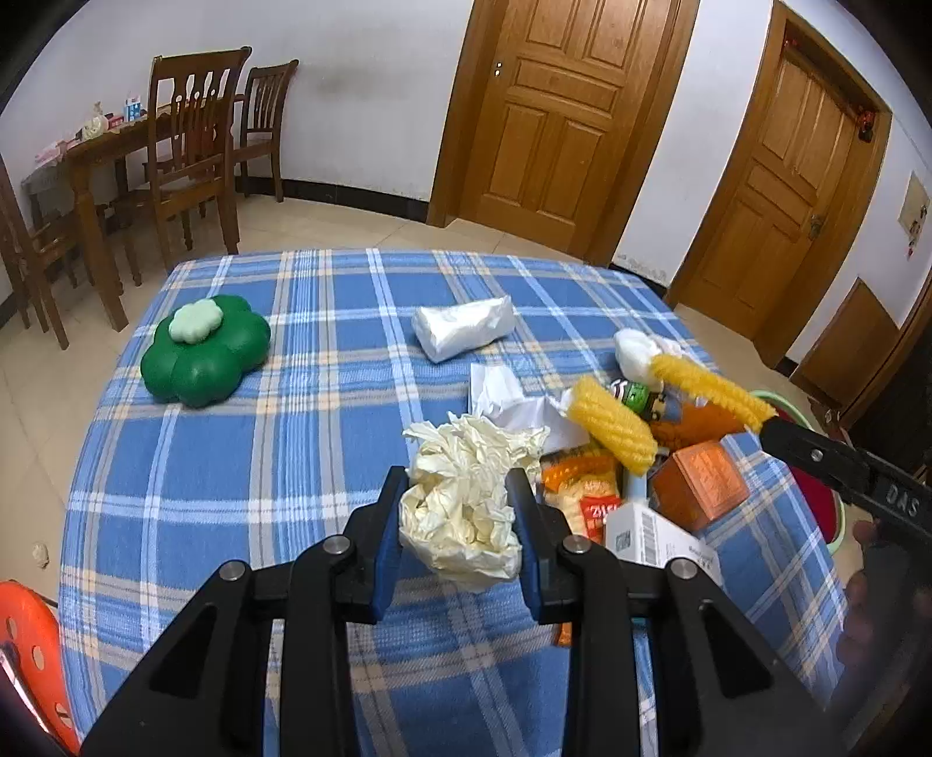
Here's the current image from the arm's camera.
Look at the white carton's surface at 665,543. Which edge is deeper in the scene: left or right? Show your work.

Normal (right, down, forward): (0.51, -0.61, -0.61)
Result: the right edge

